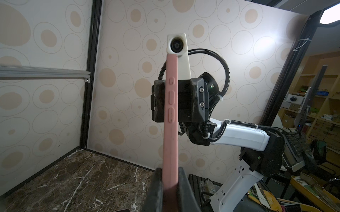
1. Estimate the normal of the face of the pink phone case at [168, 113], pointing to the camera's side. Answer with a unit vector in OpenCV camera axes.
(-0.03, -0.37, -0.93)
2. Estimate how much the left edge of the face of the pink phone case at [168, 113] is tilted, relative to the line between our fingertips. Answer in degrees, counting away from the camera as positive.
3
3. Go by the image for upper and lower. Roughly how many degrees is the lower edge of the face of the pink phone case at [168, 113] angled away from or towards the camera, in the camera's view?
towards by 19°
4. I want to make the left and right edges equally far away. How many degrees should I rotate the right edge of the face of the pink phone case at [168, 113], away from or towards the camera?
turn it away from the camera by 2°
